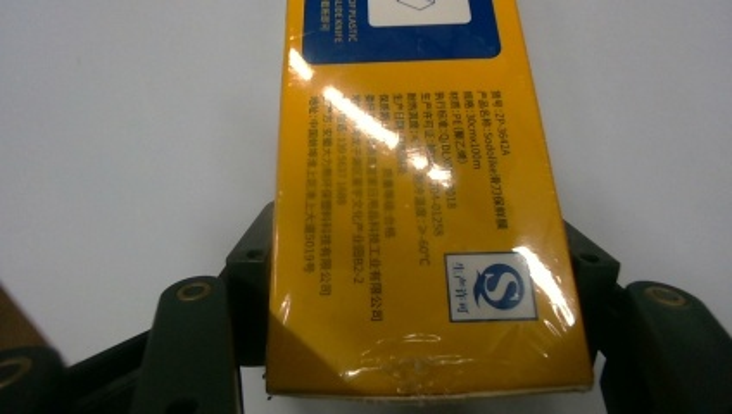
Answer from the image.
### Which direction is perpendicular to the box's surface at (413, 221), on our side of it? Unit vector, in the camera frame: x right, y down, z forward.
x=-0.02, y=-0.29, z=-0.96

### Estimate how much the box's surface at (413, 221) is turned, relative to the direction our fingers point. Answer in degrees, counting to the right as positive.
-2

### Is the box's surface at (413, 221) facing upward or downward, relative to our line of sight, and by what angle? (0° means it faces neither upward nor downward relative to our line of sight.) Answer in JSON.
{"direction": "up", "degrees": 14}

